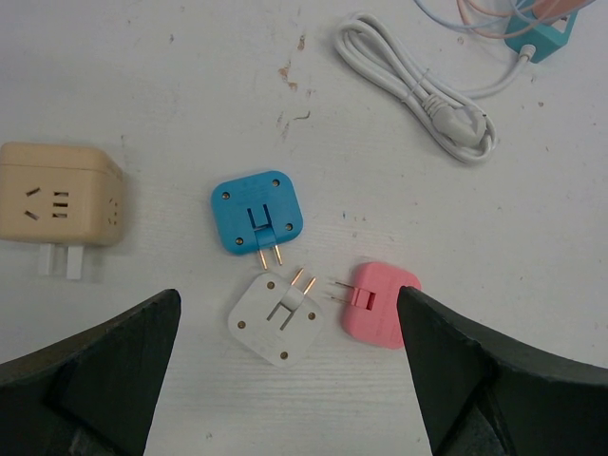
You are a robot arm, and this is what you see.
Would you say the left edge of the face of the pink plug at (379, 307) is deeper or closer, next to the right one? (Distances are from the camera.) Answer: Closer.
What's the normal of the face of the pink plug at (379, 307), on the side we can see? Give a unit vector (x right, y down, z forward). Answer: (0.22, -0.10, -0.97)
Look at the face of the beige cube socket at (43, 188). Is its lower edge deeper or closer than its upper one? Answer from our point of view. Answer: Closer.
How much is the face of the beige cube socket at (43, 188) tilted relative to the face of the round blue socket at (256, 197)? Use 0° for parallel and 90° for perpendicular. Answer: 2 degrees.
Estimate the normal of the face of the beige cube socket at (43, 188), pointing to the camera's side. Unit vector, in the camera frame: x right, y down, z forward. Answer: (0.26, -0.09, -0.96)
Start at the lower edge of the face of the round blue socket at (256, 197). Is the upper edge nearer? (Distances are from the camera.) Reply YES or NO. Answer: NO
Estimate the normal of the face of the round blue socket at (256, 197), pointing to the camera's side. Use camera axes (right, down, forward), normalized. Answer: (0.23, -0.08, -0.97)
